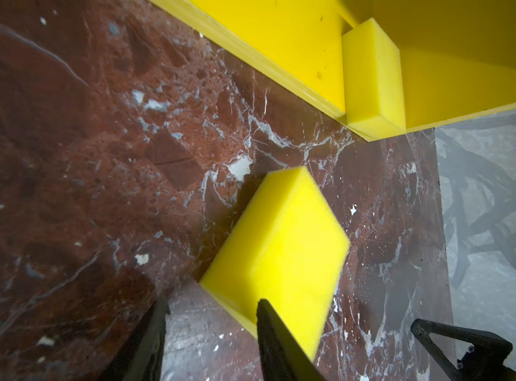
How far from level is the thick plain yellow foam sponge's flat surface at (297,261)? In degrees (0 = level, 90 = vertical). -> 2°.
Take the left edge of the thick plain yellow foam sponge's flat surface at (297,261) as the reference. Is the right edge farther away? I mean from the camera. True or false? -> True.
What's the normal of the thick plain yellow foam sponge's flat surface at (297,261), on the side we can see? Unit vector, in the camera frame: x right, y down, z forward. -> [0.70, -0.11, -0.70]
